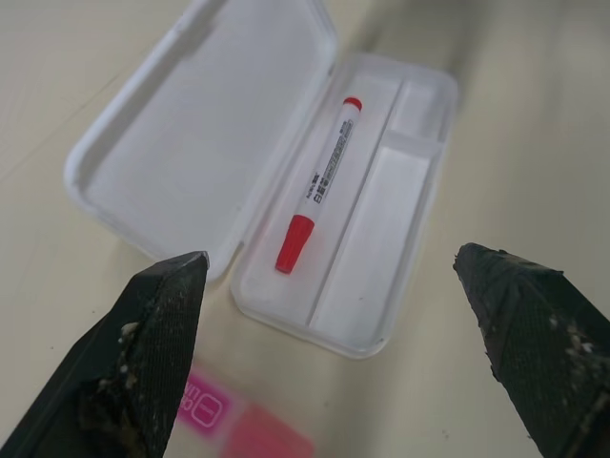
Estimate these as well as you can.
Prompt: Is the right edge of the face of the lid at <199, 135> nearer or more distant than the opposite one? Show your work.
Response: Normal (right, down, forward): [0.82, 0.11, -0.56]
Result: more distant

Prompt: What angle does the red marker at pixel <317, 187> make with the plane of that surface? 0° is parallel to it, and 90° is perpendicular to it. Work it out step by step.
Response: Ends: upper <356, 98>; lower <281, 272>
Axis, lower to upper (right, down, forward): [0.36, -0.84, 0.40]
Other normal: [0.82, 0.11, -0.56]
Result: 1°

